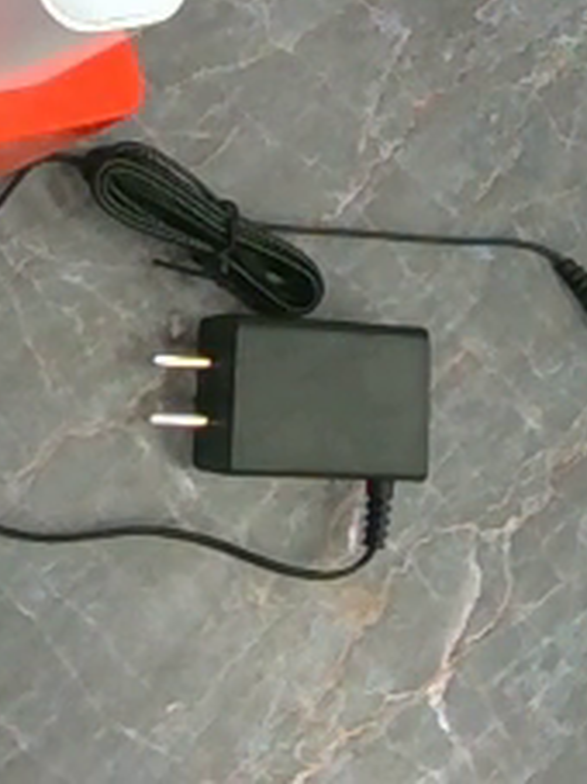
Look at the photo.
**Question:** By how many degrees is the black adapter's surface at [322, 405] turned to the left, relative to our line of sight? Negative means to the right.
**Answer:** -23

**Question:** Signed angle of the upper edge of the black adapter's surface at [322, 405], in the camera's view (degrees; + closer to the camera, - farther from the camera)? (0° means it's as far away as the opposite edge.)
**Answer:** 3

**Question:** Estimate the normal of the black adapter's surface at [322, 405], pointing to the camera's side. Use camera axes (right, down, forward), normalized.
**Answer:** [0.38, 0.04, -0.92]

